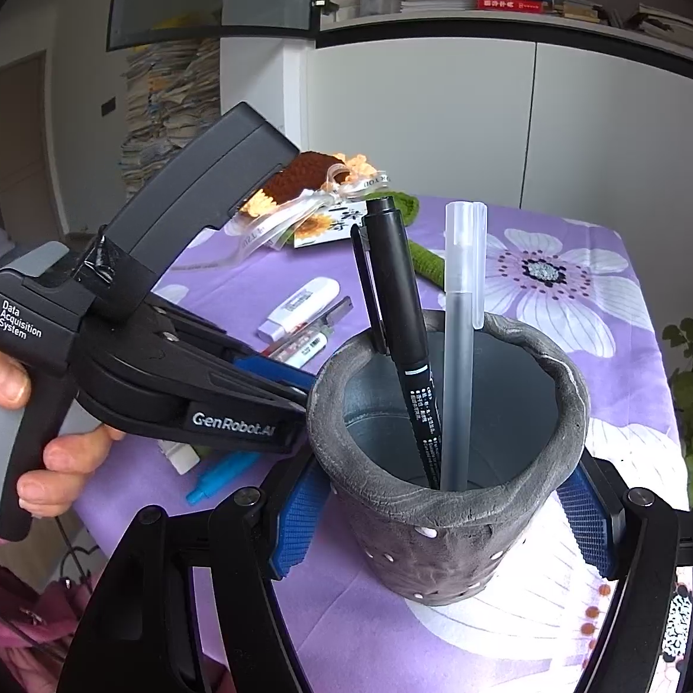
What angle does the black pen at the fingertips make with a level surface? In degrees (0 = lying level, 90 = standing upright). 67°
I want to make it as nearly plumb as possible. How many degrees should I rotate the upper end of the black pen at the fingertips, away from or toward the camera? turn it 21° toward the camera
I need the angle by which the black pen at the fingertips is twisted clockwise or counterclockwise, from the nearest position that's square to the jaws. 10° counterclockwise
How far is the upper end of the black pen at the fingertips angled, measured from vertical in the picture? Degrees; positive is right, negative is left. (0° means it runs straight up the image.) -12
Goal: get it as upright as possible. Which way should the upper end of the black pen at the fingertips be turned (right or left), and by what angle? turn it 12° right
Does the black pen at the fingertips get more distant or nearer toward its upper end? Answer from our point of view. nearer
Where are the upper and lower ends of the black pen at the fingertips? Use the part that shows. column 378, row 197 and column 441, row 487
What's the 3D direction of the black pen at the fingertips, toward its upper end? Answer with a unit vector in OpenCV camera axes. x=-0.25, y=-0.93, z=-0.27
